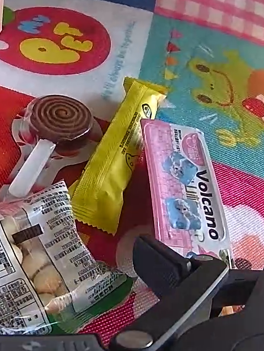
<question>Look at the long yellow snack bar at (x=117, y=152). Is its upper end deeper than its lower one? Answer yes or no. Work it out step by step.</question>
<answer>Ends: upper (x=146, y=80); lower (x=85, y=223)
Axis, lower to upper (right, down, forward): [0.25, -0.68, 0.69]
Result: Yes</answer>
